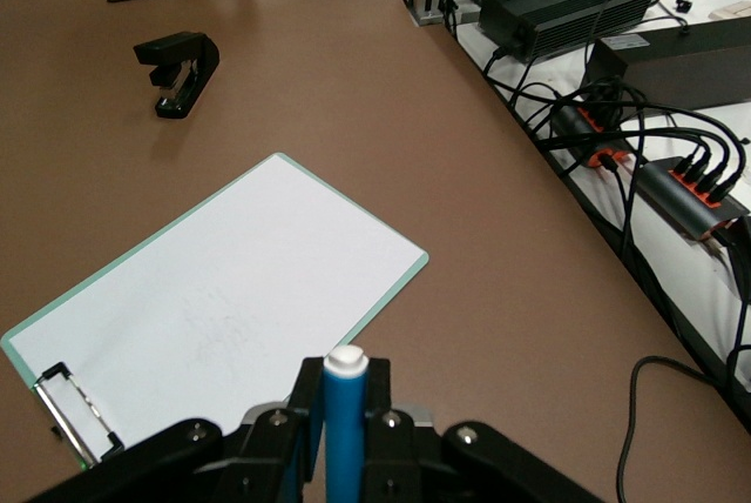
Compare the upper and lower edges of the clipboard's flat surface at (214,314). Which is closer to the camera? lower
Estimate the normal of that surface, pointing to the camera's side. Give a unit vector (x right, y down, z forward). (0.01, -0.59, -0.81)
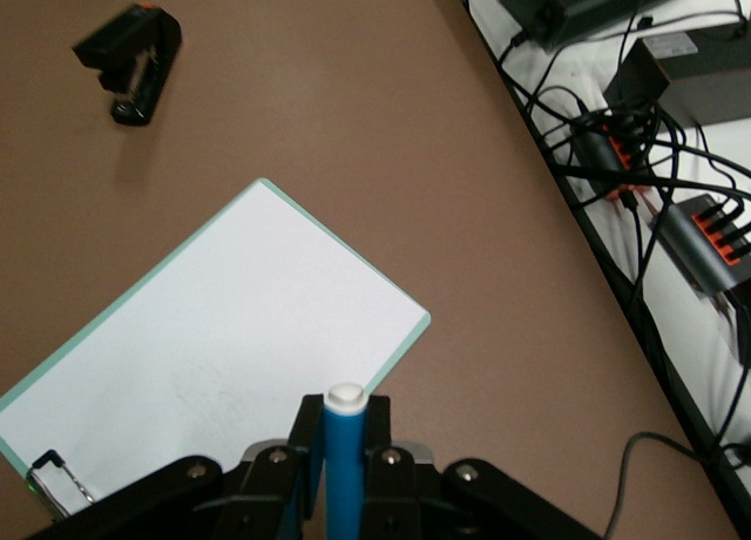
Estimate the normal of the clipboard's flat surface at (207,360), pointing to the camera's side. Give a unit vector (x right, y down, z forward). (0.05, -0.38, -0.92)
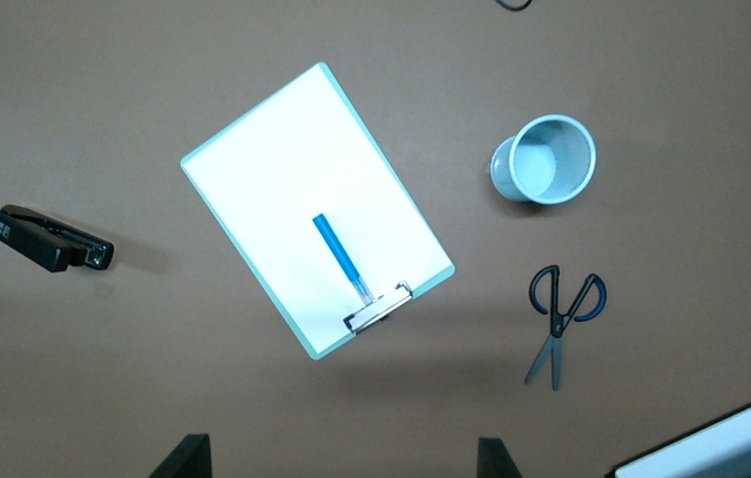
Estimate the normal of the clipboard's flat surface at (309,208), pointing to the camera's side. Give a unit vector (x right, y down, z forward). (-0.04, 0.03, -1.00)
